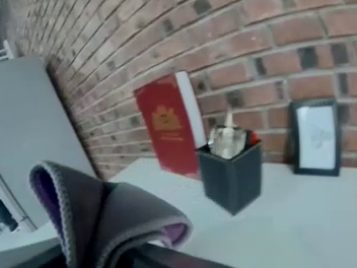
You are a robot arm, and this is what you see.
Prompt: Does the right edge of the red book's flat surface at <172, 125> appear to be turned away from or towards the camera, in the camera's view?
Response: Towards

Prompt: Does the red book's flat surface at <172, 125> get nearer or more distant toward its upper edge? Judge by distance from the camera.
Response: Nearer

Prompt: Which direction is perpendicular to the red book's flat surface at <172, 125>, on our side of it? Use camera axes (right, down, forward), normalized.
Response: x=-0.63, y=0.39, z=-0.68

